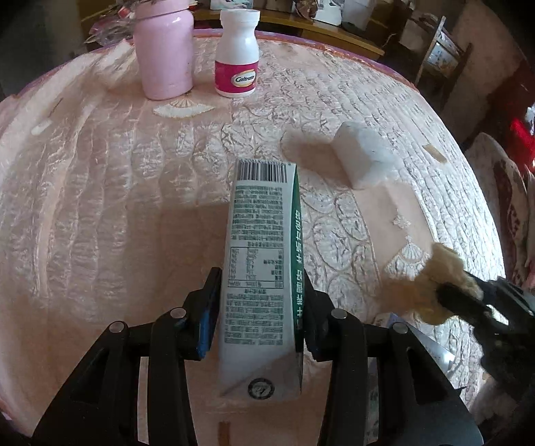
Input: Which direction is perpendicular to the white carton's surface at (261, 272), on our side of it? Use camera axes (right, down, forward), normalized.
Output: [0.06, -0.41, -0.91]
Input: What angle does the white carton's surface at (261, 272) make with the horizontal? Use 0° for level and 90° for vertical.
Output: 6 degrees
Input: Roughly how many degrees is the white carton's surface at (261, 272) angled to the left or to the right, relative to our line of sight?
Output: 2 degrees right
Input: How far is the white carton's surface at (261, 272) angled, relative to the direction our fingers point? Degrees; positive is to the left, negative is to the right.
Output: 0
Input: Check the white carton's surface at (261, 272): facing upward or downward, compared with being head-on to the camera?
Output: up
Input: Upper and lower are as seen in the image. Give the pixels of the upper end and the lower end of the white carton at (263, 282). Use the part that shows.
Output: (266, 160) and (259, 402)
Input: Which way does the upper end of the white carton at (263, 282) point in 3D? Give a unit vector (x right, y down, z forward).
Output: [0.02, -0.91, 0.41]
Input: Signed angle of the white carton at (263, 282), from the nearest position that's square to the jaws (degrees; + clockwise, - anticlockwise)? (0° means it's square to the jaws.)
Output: 3
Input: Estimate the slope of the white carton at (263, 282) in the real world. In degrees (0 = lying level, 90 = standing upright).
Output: 1 degree
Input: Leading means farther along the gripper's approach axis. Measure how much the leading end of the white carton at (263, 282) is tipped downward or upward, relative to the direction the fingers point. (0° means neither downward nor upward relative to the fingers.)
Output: 51 degrees up
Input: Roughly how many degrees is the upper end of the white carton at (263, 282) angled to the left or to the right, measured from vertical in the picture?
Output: 2 degrees right
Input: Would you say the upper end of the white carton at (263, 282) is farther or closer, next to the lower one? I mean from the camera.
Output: farther
